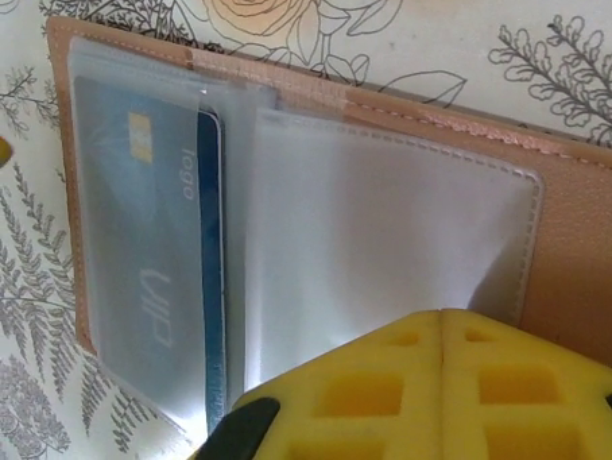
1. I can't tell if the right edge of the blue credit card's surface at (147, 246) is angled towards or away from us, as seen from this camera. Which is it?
towards us
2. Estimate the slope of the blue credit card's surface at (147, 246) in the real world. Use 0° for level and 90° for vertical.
1°
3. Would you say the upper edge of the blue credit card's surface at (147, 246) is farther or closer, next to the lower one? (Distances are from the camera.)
closer
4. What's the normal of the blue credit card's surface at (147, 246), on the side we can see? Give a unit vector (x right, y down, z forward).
(-0.69, 0.32, -0.65)
